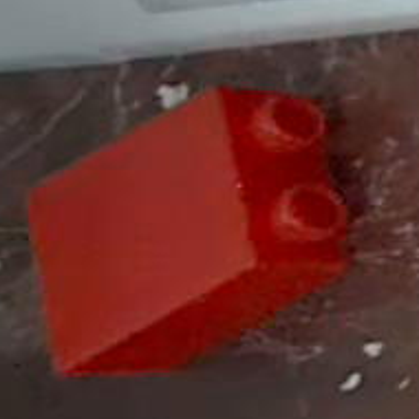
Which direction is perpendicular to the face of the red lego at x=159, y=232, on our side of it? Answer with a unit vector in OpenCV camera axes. (-0.80, -0.08, -0.60)
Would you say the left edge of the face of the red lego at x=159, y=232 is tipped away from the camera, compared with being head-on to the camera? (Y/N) Y
